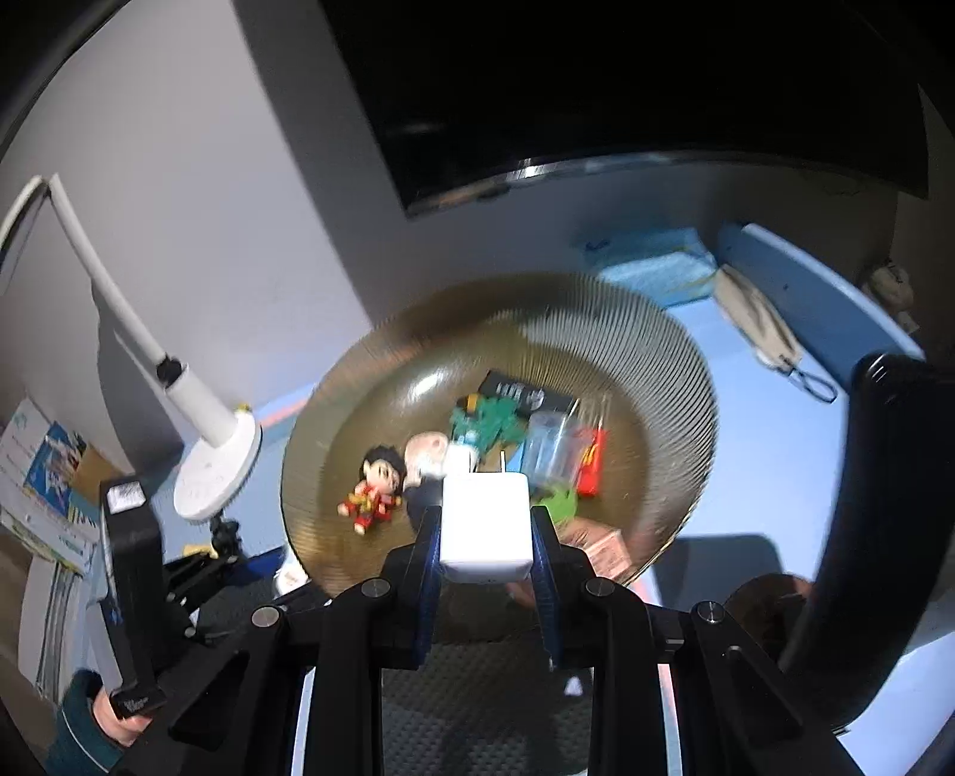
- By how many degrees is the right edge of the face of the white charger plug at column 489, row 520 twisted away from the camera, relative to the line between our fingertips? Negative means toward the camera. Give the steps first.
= Normal (right, down, forward): (-0.07, -0.74, -0.67)
Line between the fingertips: (1.00, 0.00, 0.00)
Result: -4
